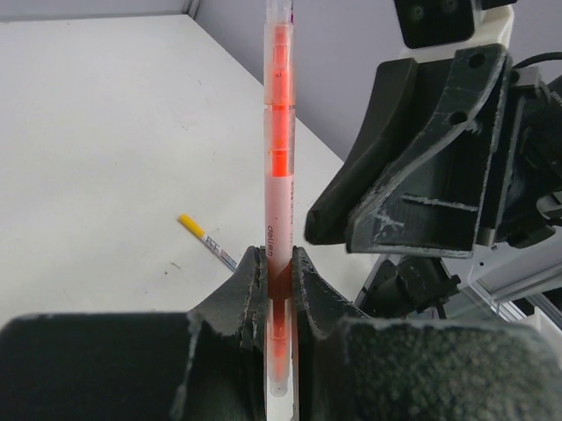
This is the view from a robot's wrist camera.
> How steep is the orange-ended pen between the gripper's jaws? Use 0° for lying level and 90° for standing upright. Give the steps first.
Ends: lower (280, 396); upper (279, 0)
Axis, upper to lower (right, down, forward): (0.00, 0.96, 0.29)
Up: (0.49, -0.55, -0.67)
Result: 46 degrees
